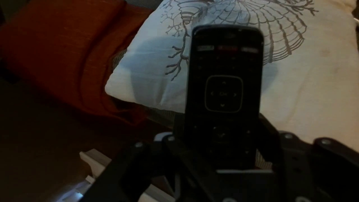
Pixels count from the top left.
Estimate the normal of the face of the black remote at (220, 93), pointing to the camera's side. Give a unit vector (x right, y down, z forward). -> x=-0.03, y=0.02, z=-1.00
